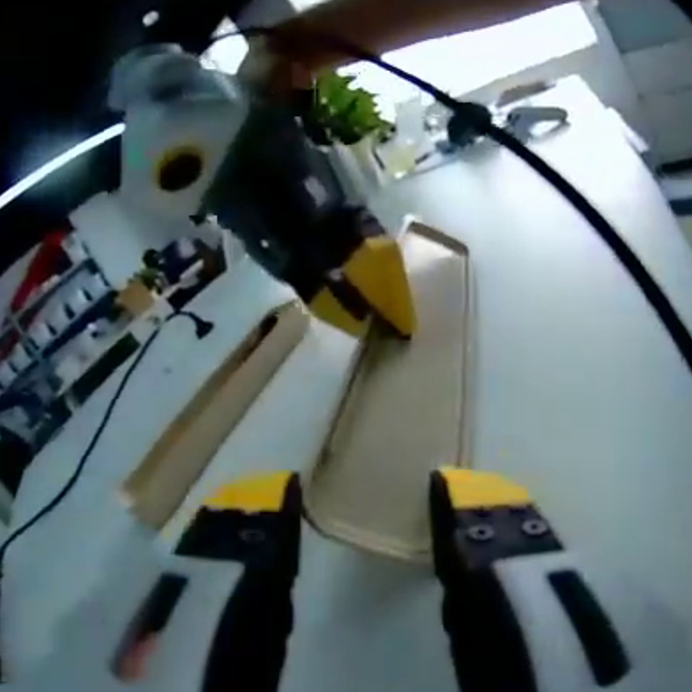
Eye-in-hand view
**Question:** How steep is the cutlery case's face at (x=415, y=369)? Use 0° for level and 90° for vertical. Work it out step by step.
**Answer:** Normal (right, down, forward): (0.06, -0.70, -0.71)
Up: (-0.51, -0.74, -0.43)
Result: 38°

